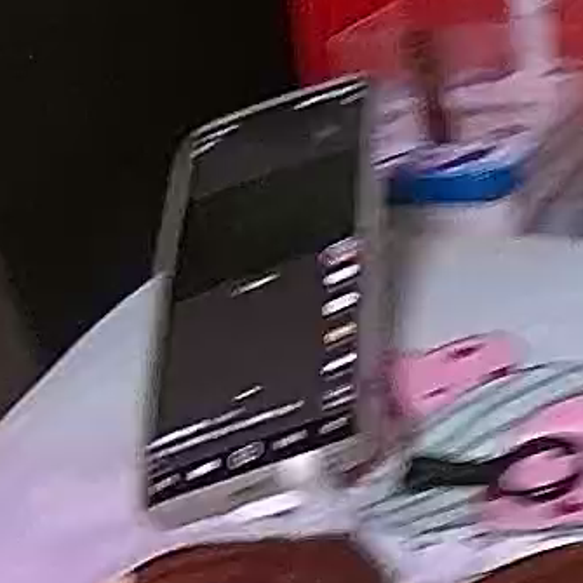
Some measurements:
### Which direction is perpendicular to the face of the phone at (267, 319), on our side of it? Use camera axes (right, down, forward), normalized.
(-0.39, -0.61, -0.69)

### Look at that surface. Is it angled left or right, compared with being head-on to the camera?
left

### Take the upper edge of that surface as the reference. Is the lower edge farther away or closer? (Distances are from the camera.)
closer

